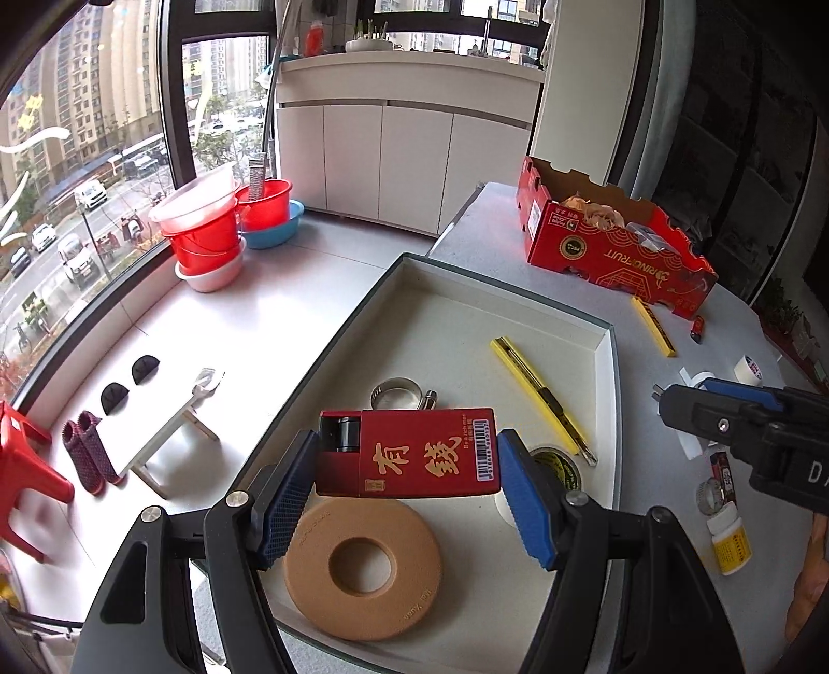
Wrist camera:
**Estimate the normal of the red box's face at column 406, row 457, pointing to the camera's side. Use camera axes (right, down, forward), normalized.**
(0.03, -0.56, -0.83)

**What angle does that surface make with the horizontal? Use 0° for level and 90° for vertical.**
11 deg

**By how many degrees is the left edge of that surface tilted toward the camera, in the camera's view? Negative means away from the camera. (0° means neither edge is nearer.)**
1

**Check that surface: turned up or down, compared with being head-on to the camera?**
up

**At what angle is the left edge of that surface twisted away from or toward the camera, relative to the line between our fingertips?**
0 deg

